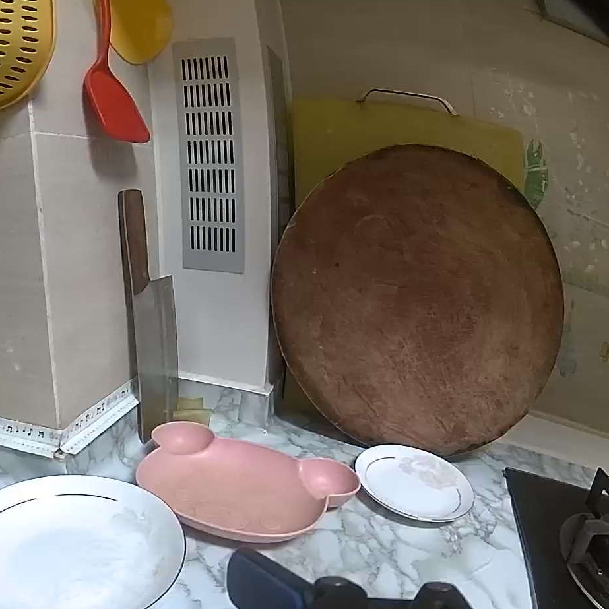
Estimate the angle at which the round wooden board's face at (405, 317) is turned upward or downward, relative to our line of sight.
15 degrees downward
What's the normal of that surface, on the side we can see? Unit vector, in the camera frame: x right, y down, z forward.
x=-0.09, y=0.25, z=-0.97
